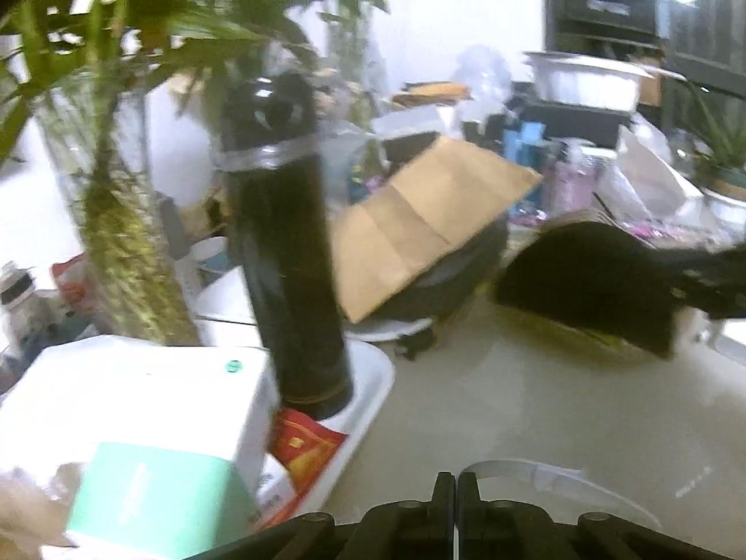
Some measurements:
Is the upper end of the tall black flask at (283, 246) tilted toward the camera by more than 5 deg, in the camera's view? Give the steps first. Ends: upper (264, 72); lower (321, 419)
Axis, lower to upper (right, down, forward): [-0.09, -0.91, -0.41]
Result: Yes
